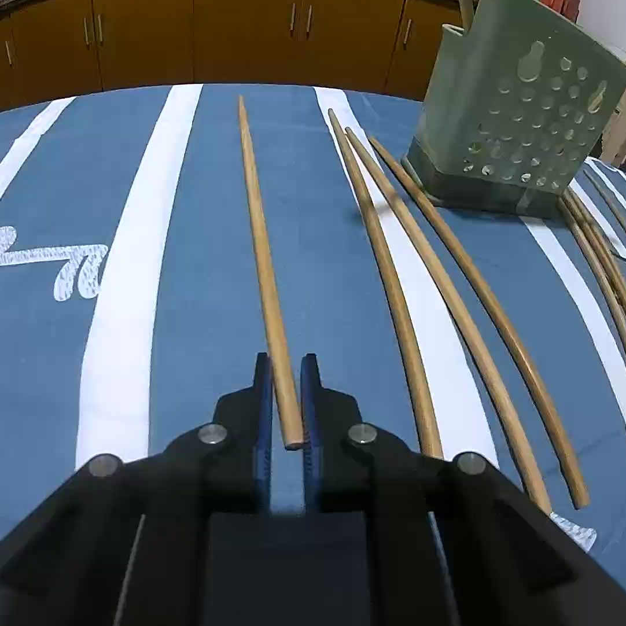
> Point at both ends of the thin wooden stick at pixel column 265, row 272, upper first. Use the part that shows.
column 239, row 95 and column 295, row 448
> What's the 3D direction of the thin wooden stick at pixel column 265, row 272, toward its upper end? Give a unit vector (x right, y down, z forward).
[-0.20, -0.83, 0.52]
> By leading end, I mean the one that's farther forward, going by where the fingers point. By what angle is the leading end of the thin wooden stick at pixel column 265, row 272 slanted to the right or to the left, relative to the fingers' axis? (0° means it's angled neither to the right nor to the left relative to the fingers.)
Left by 11°.
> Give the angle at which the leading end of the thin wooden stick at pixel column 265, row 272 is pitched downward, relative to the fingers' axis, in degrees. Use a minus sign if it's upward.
-36
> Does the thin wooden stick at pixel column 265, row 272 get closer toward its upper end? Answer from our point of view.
No.
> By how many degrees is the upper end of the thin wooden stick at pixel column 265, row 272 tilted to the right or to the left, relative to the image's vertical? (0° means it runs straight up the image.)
Left by 9°.
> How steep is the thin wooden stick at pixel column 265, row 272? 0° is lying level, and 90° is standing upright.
1°.
